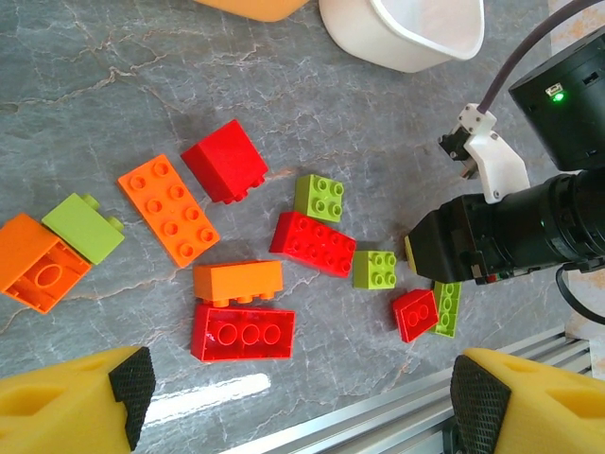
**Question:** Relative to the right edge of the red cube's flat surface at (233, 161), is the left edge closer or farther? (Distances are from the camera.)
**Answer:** Closer.

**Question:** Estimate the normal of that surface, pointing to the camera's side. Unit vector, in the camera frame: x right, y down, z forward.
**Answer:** [0.58, -0.06, -0.81]

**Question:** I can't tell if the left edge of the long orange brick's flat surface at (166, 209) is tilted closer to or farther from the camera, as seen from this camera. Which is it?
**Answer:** Closer to the camera.

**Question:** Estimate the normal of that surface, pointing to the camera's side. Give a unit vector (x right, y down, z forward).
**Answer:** [0.58, -0.06, -0.82]

